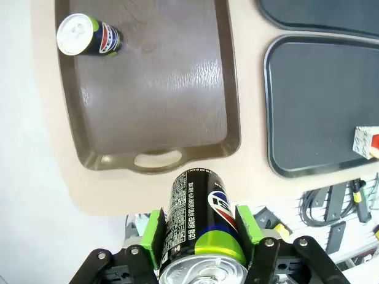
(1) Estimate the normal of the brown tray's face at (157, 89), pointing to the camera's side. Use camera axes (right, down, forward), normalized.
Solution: (-0.01, 0.32, -0.95)
